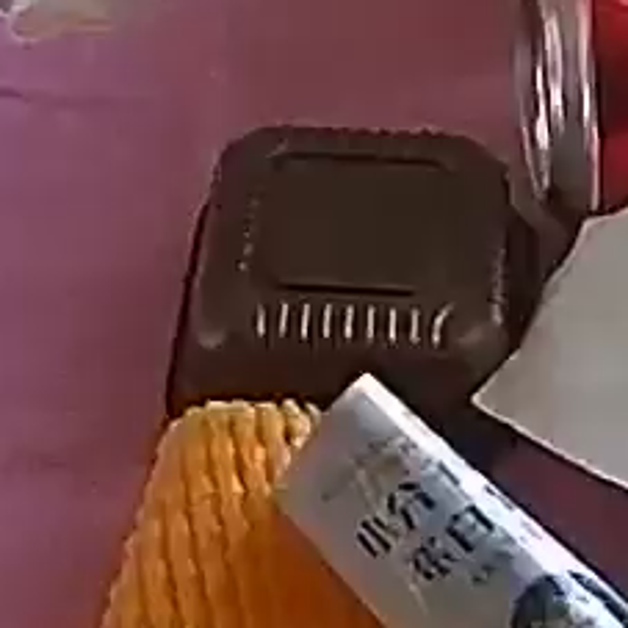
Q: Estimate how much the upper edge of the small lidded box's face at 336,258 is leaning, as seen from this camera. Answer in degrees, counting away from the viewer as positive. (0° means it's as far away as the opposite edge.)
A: 41
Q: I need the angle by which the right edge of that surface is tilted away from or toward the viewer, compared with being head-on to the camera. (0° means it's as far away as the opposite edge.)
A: Toward by 4°.
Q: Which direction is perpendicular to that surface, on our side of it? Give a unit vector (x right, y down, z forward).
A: [-0.07, -0.63, -0.77]
